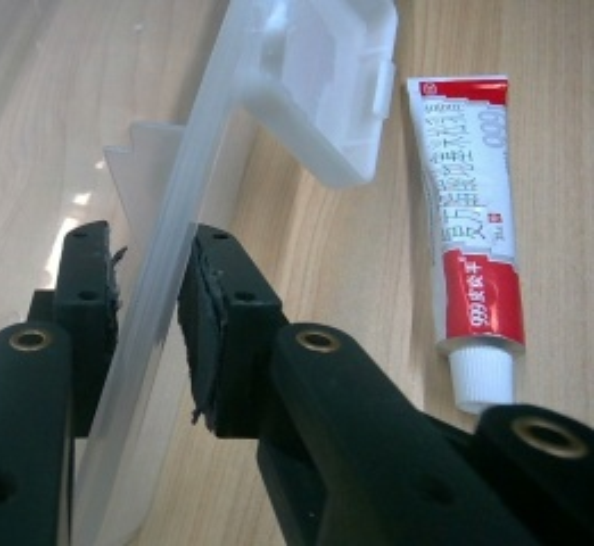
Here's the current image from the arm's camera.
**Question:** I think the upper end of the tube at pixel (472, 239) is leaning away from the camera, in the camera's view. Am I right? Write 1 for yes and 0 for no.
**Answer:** 1

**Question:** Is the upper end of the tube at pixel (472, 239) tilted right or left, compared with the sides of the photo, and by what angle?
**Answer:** 5 degrees left

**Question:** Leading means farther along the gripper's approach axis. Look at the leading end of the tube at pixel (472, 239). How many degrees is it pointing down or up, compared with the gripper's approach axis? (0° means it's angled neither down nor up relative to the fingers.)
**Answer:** 46 degrees up

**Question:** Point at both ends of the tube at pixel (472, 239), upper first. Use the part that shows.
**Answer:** (455, 66) and (488, 413)

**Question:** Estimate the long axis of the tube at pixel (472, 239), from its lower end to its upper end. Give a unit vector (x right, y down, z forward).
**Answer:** x=0.07, y=-0.87, z=0.49

